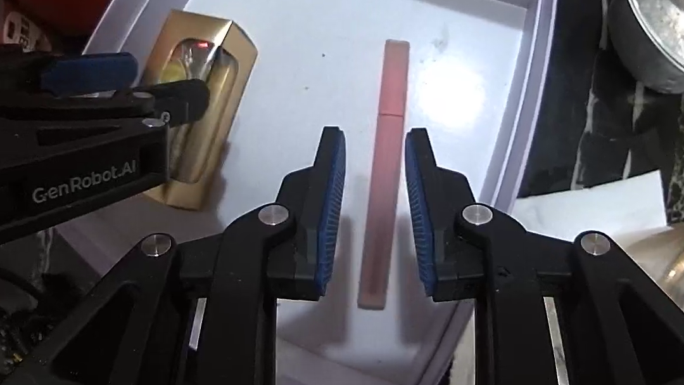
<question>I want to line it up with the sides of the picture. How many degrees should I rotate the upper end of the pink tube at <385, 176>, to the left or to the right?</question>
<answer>turn it left by 6°</answer>
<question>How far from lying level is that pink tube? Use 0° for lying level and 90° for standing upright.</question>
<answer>2°</answer>
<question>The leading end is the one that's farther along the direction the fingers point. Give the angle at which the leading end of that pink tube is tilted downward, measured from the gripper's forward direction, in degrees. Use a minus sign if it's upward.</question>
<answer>-47</answer>
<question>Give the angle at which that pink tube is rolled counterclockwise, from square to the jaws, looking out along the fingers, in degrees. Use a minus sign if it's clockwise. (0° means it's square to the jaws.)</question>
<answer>-8</answer>
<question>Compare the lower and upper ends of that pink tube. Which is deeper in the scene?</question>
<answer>upper</answer>
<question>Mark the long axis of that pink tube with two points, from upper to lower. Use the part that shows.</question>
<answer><397, 40> and <371, 309></answer>
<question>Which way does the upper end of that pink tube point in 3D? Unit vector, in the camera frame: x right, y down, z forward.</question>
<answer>x=0.12, y=-0.99, z=0.09</answer>
